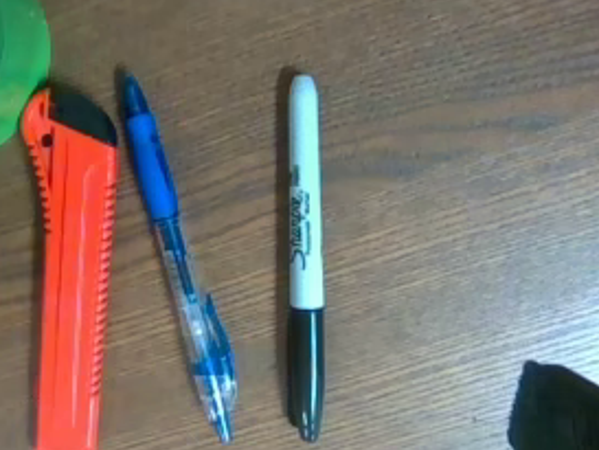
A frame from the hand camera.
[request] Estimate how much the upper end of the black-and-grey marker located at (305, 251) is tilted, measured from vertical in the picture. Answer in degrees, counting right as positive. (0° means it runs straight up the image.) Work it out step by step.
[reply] Ends: upper (303, 75); lower (307, 440)
Result: -1
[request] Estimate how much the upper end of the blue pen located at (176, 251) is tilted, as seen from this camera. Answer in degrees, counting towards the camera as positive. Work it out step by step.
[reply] Ends: upper (123, 76); lower (234, 439)
Axis, lower to upper (right, down, forward): x=-0.28, y=-0.95, z=-0.16
Result: 9
